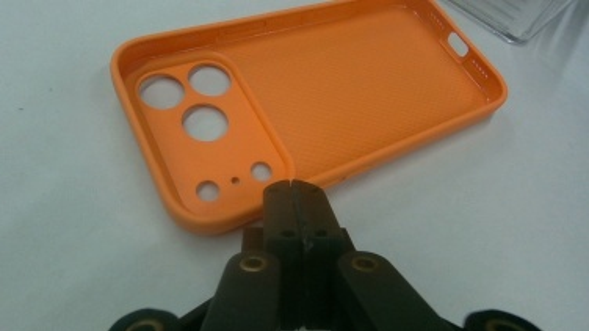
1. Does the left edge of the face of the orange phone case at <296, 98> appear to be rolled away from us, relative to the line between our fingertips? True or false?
False
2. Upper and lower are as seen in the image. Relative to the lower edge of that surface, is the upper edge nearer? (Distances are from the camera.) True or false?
False
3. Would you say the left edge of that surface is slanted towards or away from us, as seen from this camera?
Towards us
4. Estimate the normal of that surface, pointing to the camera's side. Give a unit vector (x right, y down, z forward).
(0.25, -0.46, -0.85)
